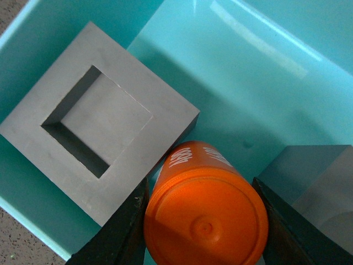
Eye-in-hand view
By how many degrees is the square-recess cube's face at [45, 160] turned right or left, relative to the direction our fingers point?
5° left
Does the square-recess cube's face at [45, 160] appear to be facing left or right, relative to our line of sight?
left
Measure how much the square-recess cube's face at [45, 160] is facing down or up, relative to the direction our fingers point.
34° up
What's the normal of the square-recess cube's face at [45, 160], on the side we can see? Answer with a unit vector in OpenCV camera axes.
[-0.07, -0.08, -0.99]
